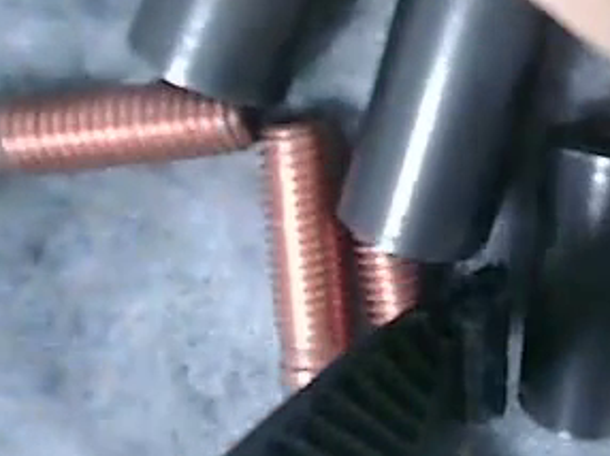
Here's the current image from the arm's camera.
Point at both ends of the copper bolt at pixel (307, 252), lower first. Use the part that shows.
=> (317, 385) and (297, 123)
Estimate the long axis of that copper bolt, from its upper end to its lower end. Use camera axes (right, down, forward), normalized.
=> x=0.09, y=0.98, z=0.19
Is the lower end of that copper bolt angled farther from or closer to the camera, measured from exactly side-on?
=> Farther.
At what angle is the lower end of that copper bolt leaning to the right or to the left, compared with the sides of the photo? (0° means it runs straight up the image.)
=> Right by 4°.
